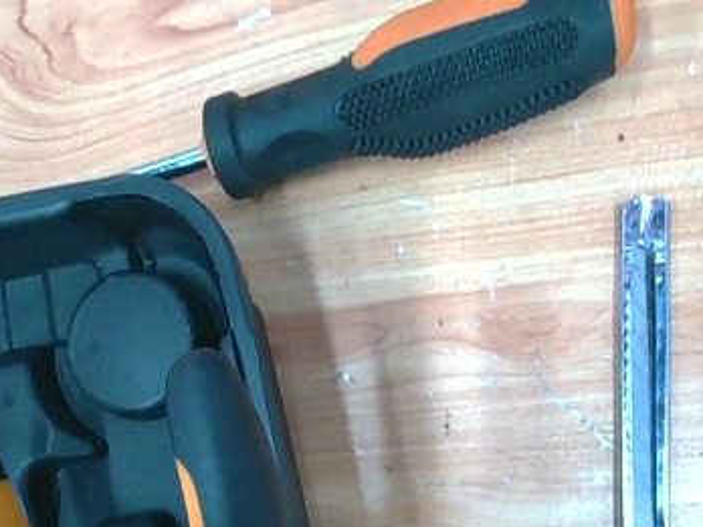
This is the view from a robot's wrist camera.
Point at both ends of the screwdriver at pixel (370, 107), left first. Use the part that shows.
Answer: (133, 168) and (637, 40)
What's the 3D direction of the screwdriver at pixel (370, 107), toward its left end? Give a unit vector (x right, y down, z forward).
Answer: x=-0.96, y=0.17, z=0.21
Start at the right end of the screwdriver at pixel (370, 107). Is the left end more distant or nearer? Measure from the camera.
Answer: more distant
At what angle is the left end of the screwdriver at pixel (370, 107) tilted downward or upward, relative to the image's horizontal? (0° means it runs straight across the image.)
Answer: 14° down
